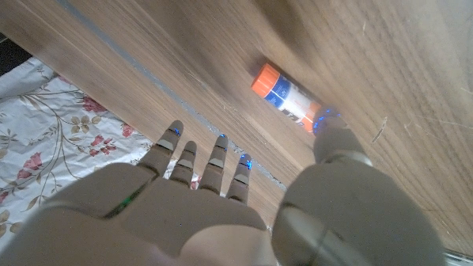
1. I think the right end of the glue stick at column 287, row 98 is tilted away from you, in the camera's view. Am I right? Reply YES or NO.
YES
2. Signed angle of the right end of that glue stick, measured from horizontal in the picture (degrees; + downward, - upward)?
37
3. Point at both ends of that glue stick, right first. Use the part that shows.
column 319, row 122 and column 257, row 75
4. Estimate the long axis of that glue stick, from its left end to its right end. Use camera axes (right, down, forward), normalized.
(0.83, 0.52, 0.18)
